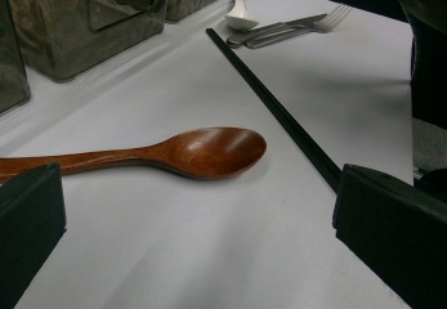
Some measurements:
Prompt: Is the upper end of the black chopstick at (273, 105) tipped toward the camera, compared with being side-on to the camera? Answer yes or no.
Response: no

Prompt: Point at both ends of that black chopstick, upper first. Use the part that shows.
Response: (208, 28) and (342, 186)

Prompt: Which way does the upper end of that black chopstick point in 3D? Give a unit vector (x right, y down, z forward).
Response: (-0.42, -0.73, 0.55)

